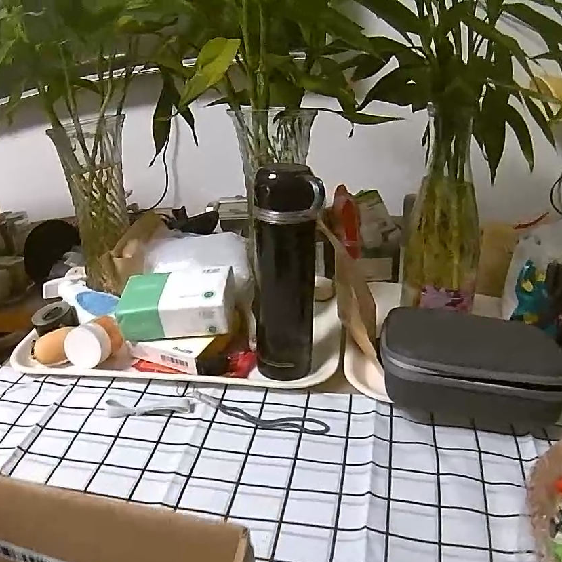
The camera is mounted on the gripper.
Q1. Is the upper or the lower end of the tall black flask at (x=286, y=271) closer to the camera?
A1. the upper end

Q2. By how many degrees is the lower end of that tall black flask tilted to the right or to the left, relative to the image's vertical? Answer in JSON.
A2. {"direction": "left", "degrees": 1}

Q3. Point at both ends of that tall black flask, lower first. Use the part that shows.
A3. (x=282, y=380) and (x=287, y=163)

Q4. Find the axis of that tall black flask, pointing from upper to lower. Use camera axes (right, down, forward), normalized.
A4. x=-0.03, y=0.91, z=0.41

